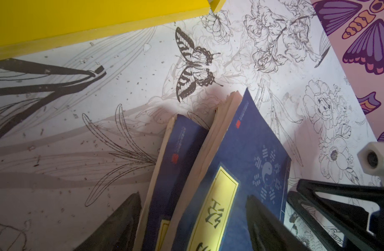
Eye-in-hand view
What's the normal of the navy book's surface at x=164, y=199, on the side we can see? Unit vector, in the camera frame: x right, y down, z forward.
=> x=0.47, y=-0.34, z=-0.81
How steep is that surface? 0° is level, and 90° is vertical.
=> 13°
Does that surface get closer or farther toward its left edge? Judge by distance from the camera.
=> closer
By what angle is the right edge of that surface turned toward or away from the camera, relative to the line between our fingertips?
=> 28° away
